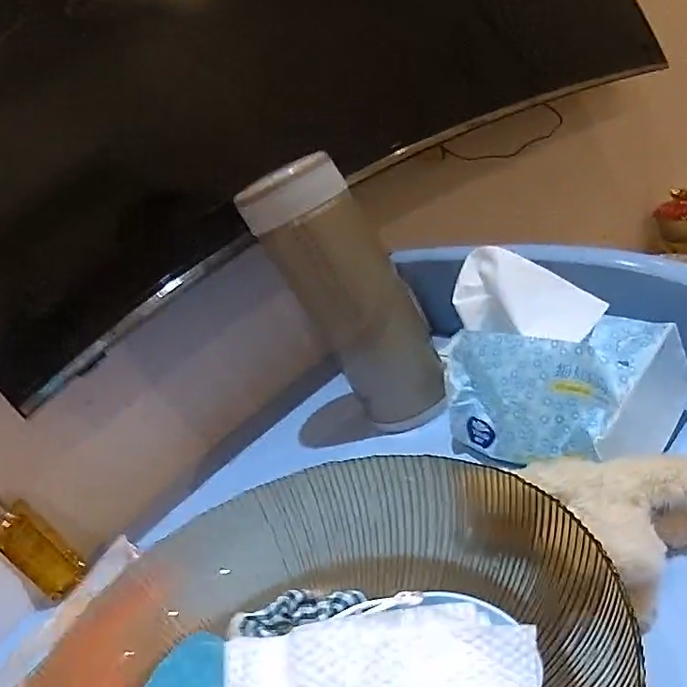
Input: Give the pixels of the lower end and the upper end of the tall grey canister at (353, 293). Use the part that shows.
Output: (423, 423) and (277, 169)
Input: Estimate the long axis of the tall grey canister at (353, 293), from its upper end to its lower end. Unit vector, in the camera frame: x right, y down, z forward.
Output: x=0.46, y=0.82, z=0.36
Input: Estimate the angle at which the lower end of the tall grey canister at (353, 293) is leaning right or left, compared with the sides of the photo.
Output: Right by 30 degrees
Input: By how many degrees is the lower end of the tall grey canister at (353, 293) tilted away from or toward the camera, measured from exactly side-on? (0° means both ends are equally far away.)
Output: Away by 18 degrees
